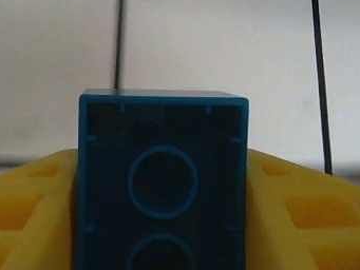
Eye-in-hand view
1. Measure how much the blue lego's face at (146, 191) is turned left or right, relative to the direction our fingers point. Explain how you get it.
Normal (right, down, forward): [0.16, 0.19, -0.97]
Fingers: [-0.06, -0.67, 0.74]
Result: 6° right
